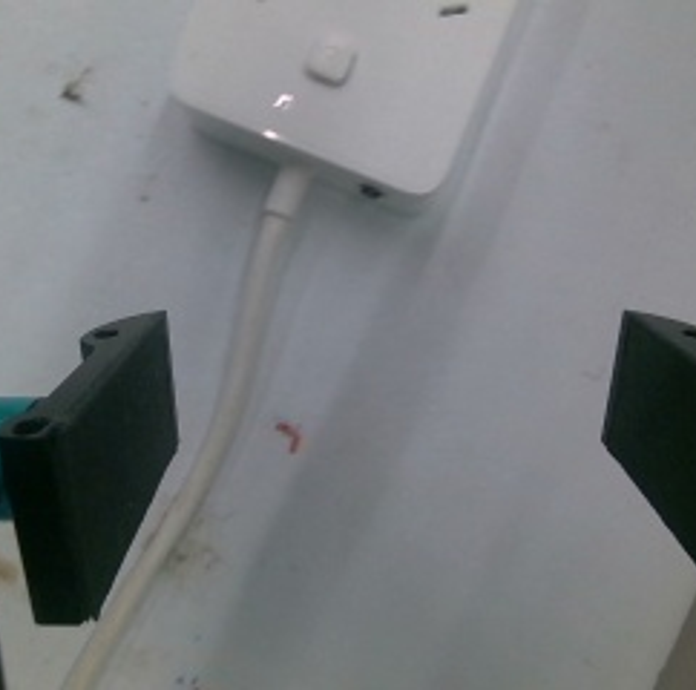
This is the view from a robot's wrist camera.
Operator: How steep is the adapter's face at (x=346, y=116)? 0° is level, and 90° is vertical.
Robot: 1°
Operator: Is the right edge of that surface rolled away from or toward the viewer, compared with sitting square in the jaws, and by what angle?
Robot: Toward by 1°
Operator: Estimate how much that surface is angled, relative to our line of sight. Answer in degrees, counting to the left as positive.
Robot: 0
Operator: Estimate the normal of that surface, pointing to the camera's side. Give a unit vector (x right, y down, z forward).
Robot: (0.00, 0.00, -1.00)
